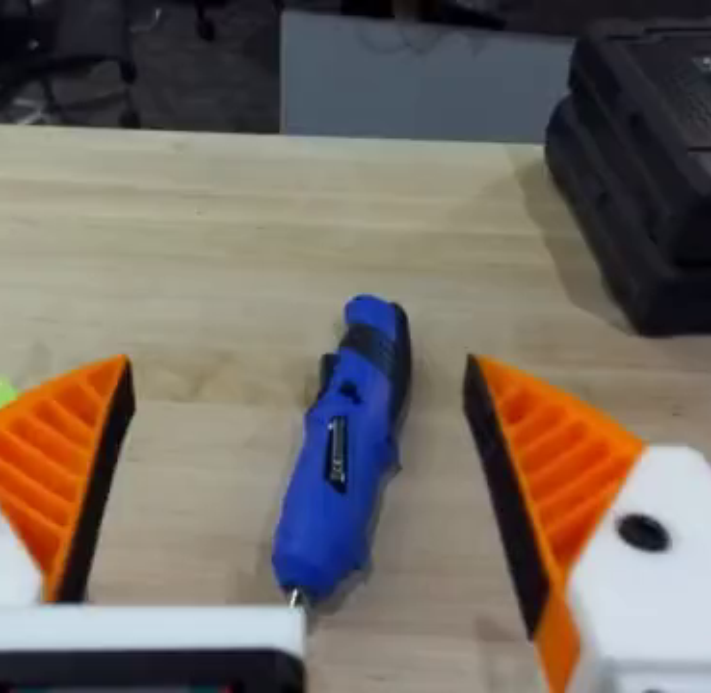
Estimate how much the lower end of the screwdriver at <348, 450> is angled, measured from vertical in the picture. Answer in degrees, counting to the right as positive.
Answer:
-16
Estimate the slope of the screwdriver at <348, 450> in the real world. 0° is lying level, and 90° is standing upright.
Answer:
2°
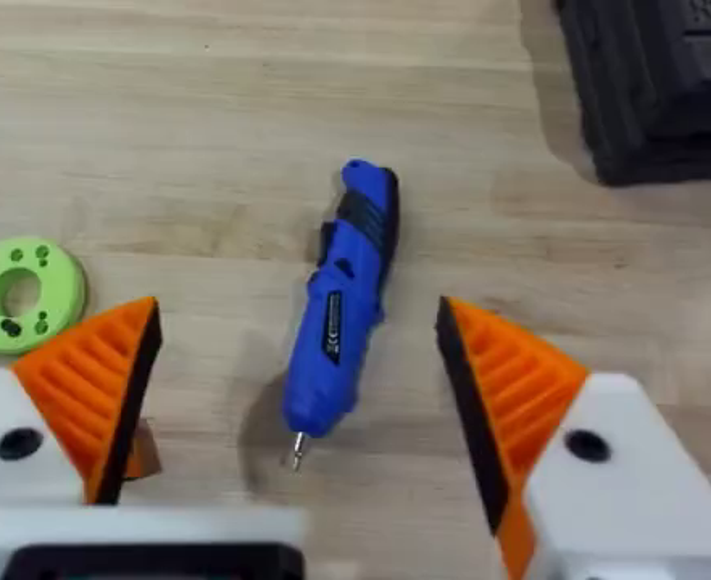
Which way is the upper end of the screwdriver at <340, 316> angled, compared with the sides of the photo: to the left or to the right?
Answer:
right
